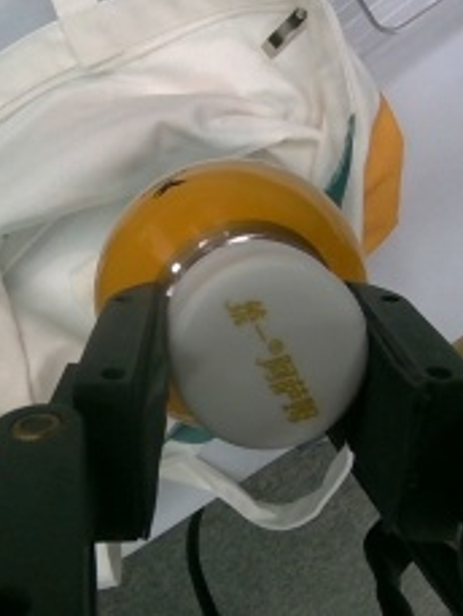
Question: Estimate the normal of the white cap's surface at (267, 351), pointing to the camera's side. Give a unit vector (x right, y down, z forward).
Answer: [0.03, 0.16, -0.99]

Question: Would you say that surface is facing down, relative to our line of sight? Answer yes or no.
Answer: Yes

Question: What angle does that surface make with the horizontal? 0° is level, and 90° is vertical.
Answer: 3 degrees

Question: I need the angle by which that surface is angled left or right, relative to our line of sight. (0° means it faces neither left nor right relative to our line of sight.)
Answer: Right by 6 degrees

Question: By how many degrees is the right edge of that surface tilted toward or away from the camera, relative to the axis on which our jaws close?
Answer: Toward the camera by 1 degree

